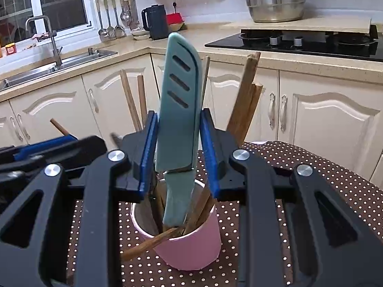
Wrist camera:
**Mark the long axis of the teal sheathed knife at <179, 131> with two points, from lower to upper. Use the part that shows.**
<176, 226> and <182, 33>

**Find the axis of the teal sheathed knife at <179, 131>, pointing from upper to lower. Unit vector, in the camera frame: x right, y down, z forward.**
x=-0.04, y=0.86, z=0.50

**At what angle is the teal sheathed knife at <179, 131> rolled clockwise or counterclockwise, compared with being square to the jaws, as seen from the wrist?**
clockwise by 1 degree

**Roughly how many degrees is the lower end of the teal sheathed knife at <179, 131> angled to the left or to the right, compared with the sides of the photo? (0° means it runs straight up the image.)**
to the left by 2 degrees

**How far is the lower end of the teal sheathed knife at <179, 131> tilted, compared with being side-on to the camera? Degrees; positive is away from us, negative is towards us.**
34

